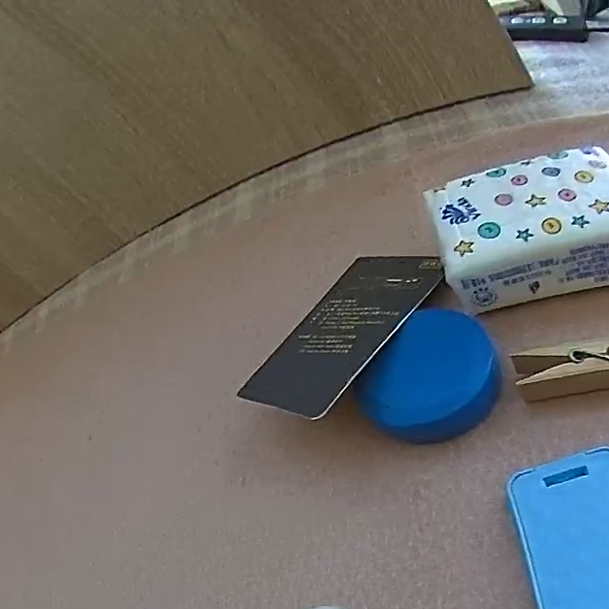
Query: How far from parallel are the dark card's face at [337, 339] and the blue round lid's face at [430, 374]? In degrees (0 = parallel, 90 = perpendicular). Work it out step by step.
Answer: Normal (right, down, forward): [-0.48, -0.79, -0.39]
Other normal: [-0.50, -0.61, -0.62]
Result: 17 degrees
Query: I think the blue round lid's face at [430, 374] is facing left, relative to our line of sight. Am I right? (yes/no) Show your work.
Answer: Normal (right, down, forward): [-0.50, -0.61, -0.62]
Result: Yes
